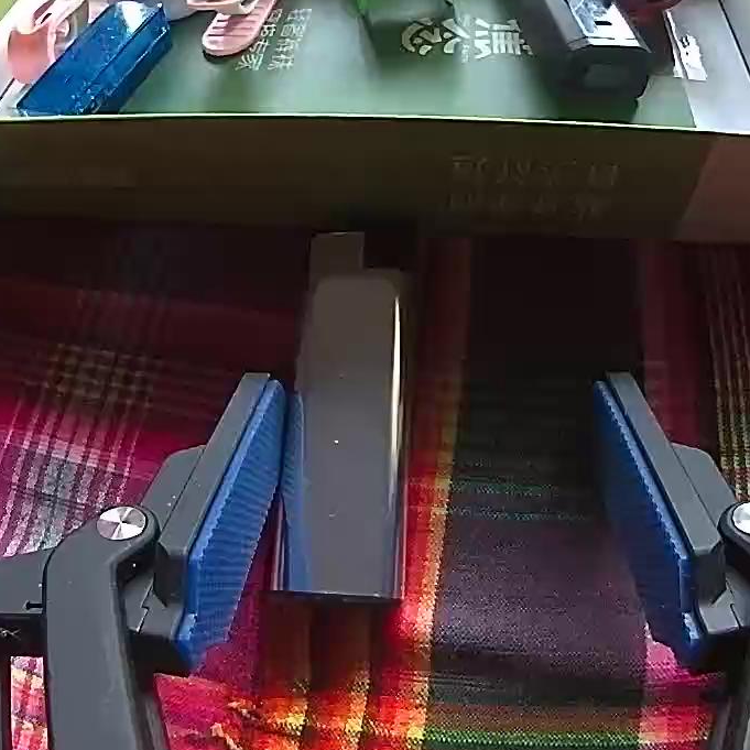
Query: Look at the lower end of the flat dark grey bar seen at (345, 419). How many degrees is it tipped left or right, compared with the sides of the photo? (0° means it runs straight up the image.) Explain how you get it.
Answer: Ends: lower (335, 603); upper (360, 233)
Result: 4° left
